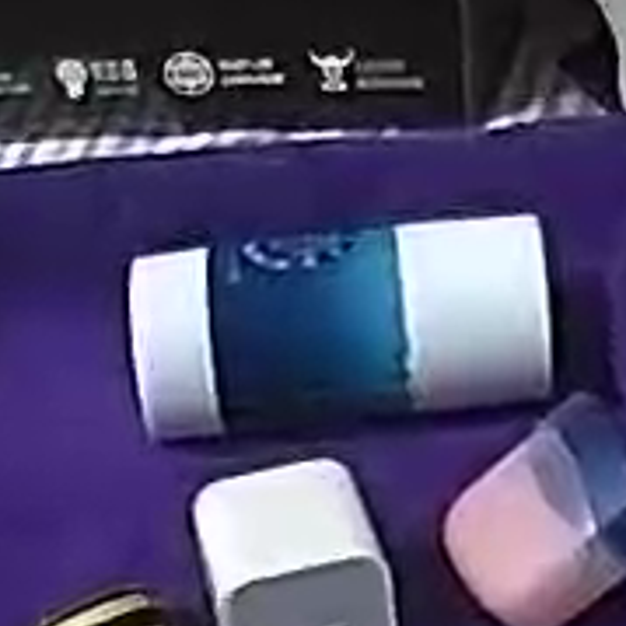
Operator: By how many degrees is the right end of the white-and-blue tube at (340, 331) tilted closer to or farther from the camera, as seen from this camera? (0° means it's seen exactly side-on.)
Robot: 1 degree closer.
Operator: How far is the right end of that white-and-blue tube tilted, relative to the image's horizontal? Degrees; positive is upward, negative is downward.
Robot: 7
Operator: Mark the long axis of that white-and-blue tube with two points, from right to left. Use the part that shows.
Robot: (552, 309) and (129, 359)
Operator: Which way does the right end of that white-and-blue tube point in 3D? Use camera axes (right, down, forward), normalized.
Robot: x=0.99, y=-0.11, z=-0.04
